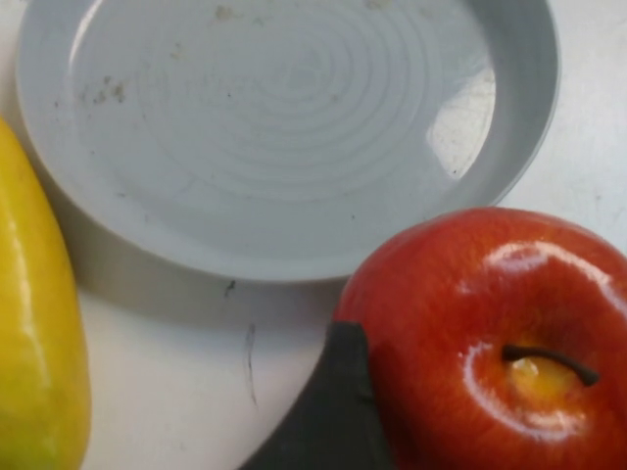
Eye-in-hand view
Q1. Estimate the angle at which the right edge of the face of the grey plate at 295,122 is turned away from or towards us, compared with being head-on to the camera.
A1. 5° towards us

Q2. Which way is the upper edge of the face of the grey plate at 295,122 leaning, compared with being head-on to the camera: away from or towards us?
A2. Away from us

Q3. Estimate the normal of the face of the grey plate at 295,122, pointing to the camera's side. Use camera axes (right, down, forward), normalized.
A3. (-0.04, -0.40, -0.92)

